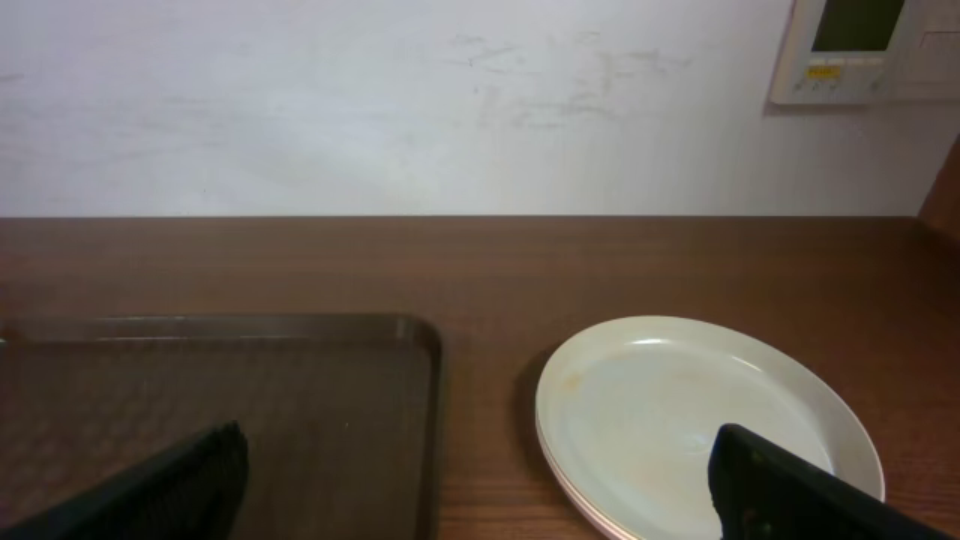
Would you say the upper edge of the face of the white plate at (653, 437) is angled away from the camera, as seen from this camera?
yes
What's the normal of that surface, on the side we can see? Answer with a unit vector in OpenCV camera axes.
[0.01, -0.85, -0.52]
